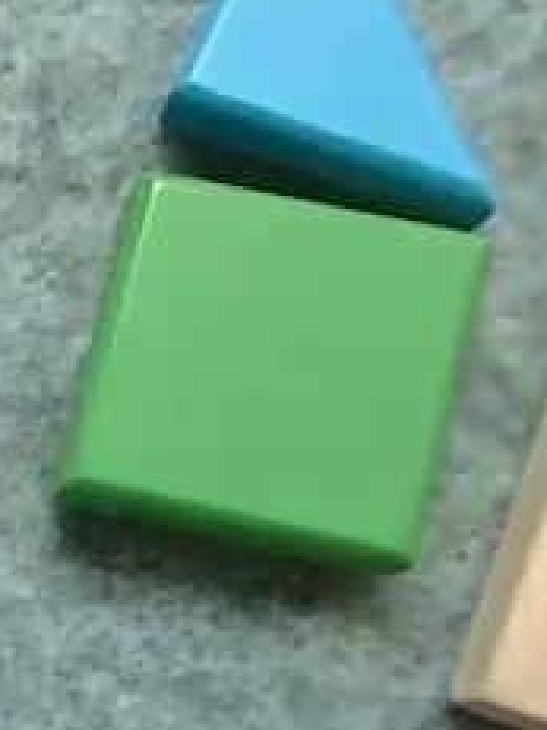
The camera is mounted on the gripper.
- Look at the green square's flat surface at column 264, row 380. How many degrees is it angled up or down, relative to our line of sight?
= Up by 16 deg
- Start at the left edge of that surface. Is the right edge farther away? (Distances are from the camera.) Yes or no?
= Yes
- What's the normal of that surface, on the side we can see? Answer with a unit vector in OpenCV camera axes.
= x=0.27, y=-0.27, z=-0.92
